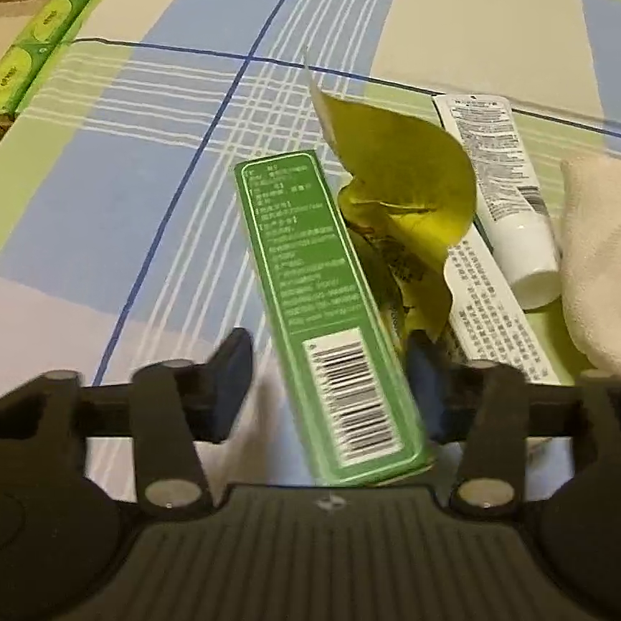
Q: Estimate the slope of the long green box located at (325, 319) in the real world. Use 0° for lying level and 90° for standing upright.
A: 0 degrees
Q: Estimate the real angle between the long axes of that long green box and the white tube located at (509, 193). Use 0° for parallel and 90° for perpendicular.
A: 24 degrees
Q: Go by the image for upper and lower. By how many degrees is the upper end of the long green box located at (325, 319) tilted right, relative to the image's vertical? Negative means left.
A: -18
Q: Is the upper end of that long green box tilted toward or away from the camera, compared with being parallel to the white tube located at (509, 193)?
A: toward
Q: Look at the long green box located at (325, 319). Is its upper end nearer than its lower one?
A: no
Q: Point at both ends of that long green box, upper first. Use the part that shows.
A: (273, 152) and (379, 483)
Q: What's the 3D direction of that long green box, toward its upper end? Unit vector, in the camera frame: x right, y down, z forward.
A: [-0.26, -0.87, 0.41]
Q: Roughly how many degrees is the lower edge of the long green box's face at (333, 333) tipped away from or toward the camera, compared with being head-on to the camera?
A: 22 degrees toward
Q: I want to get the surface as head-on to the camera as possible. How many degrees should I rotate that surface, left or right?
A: 0 degrees
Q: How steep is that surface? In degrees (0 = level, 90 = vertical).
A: 3 degrees
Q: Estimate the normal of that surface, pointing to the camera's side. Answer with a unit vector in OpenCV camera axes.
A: [-0.04, -0.42, -0.91]
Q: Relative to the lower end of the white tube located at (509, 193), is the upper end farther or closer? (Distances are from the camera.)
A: farther
